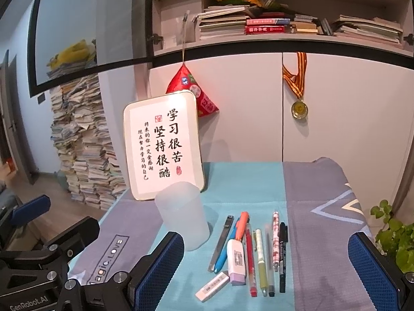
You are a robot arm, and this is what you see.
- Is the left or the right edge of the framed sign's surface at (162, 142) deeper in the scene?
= Left
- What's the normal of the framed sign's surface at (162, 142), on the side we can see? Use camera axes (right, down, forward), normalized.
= (-0.09, -0.01, -1.00)
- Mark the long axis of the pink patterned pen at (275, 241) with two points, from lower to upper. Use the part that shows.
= (275, 271) and (275, 210)
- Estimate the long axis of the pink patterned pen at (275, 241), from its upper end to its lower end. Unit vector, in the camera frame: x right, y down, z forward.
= (-0.28, 0.45, -0.85)
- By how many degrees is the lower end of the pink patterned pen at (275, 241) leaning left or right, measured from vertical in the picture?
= 0°
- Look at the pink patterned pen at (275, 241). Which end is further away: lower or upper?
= Upper
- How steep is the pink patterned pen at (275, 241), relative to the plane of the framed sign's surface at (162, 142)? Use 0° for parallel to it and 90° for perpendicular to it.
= 60°
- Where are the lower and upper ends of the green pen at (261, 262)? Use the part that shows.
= (265, 296) and (257, 228)
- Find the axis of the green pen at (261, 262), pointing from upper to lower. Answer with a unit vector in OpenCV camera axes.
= (-0.14, 0.44, -0.89)
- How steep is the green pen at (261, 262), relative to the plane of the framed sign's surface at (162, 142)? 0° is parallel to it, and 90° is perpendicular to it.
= 63°
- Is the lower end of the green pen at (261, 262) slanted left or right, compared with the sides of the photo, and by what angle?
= Right by 7°
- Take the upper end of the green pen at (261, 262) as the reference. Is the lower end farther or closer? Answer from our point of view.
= Closer
